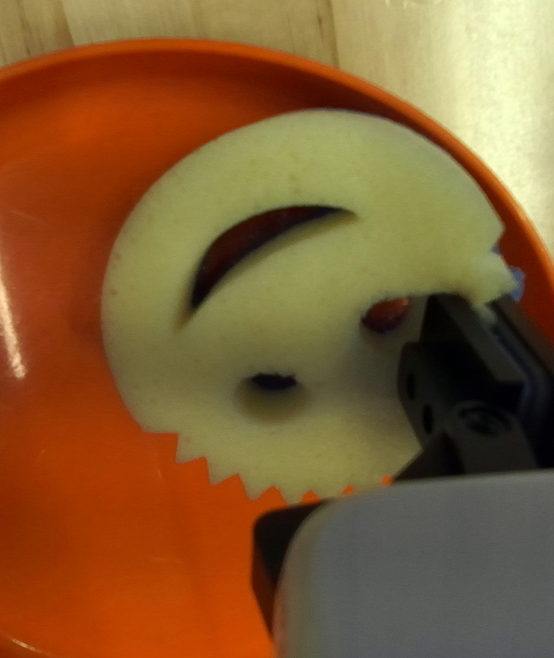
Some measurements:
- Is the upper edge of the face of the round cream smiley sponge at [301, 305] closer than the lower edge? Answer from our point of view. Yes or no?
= yes
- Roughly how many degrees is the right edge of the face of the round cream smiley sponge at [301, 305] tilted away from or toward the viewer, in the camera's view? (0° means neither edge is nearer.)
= toward by 1 degree
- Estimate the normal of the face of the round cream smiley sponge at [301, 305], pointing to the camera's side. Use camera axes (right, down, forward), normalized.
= (-0.05, 0.45, -0.89)
